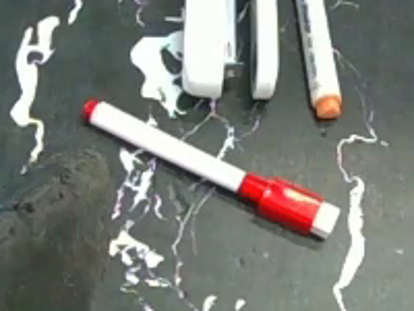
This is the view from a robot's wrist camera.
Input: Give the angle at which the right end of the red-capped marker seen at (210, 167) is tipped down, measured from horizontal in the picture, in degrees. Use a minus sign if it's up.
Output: 26
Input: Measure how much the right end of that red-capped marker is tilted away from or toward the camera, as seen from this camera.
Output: 9 deg toward the camera
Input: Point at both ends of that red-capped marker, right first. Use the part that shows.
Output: (332, 226) and (84, 106)
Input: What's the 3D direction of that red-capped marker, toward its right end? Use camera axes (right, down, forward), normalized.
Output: x=0.88, y=0.44, z=-0.16
